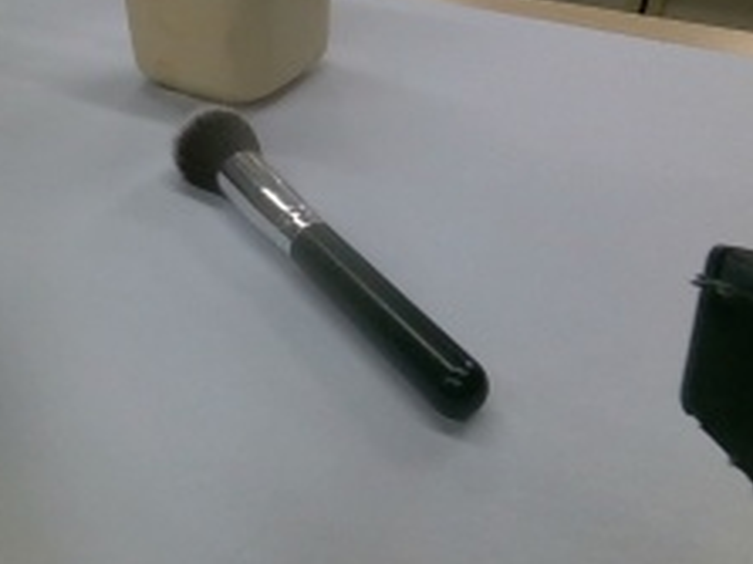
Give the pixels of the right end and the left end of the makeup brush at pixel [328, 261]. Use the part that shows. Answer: [479, 405] and [185, 125]
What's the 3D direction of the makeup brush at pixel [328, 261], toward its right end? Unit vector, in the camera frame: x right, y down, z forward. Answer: x=0.60, y=0.55, z=-0.59
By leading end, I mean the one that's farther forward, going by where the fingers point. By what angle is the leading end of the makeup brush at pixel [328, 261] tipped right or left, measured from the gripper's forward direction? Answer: 30 degrees left
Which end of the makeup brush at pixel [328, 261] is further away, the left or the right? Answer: left
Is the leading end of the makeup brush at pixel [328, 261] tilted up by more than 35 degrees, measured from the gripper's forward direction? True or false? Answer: false
